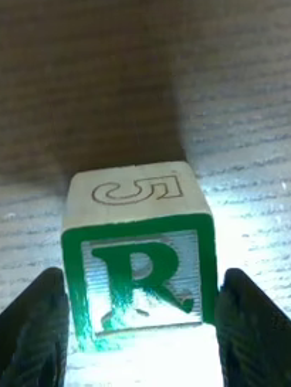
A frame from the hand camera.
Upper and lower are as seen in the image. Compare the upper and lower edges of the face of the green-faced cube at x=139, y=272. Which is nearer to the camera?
Upper.
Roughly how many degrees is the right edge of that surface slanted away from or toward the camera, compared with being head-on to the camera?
2° away.
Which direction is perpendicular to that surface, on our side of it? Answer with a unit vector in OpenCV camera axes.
[0.05, 0.27, -0.96]
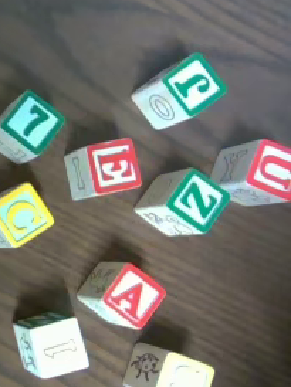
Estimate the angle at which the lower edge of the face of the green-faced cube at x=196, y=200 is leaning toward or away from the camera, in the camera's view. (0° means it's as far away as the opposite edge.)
8° toward.
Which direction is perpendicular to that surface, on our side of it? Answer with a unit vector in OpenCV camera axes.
[0.53, -0.12, -0.84]
